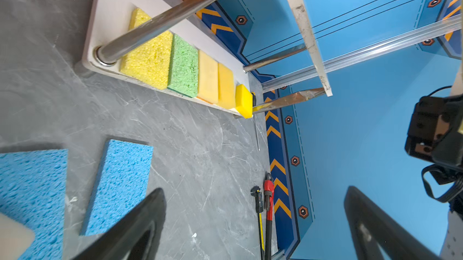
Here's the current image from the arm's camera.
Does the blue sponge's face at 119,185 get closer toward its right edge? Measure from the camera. no
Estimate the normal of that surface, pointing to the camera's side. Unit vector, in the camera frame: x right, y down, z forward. x=0.84, y=-0.19, z=-0.51
